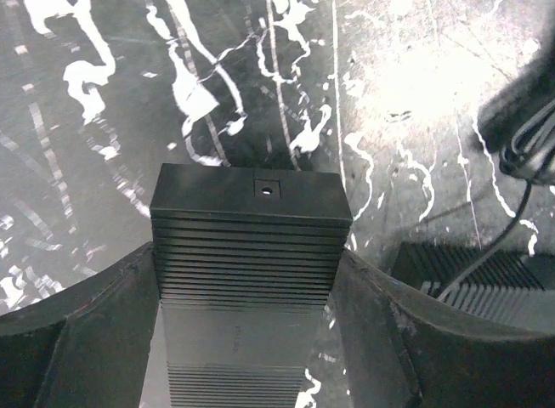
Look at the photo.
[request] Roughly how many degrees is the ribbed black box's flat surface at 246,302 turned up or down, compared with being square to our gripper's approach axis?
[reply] up by 15°
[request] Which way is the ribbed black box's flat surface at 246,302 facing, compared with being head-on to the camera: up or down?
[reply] down
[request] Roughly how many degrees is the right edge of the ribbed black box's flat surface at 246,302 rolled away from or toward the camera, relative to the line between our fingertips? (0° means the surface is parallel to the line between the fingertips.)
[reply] toward by 1°
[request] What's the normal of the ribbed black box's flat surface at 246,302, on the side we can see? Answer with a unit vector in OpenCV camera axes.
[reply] x=0.05, y=0.57, z=-0.82
